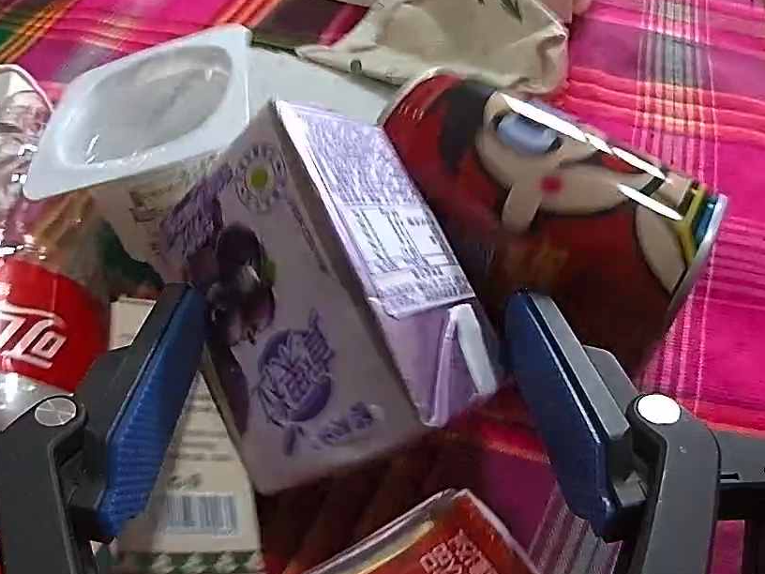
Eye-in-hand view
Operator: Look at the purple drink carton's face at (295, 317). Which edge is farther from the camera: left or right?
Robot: Left
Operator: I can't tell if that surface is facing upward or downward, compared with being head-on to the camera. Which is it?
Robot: Down
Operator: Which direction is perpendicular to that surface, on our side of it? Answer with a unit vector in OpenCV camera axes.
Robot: (-0.51, 0.10, -0.86)
